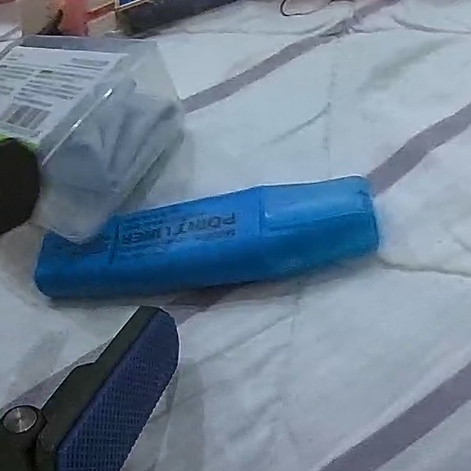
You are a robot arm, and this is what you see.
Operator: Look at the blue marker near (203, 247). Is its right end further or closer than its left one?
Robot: closer
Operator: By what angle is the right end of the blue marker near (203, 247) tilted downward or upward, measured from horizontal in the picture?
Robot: 11 degrees upward
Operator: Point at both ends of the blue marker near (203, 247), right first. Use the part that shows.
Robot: (374, 213) and (34, 277)
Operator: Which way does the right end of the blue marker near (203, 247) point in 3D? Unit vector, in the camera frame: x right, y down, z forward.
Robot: (0.95, -0.19, -0.25)
